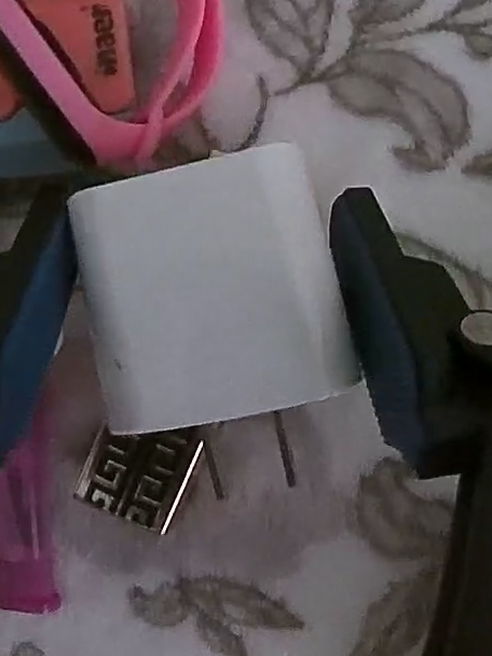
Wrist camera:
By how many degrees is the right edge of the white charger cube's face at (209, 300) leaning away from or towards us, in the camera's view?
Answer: 7 degrees towards us
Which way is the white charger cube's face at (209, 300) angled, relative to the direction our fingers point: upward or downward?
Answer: Upward
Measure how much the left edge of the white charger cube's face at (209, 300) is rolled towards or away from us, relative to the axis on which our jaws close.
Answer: 8 degrees away from us
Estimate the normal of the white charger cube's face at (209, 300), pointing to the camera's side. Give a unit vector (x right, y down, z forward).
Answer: (-0.07, 0.07, -1.00)
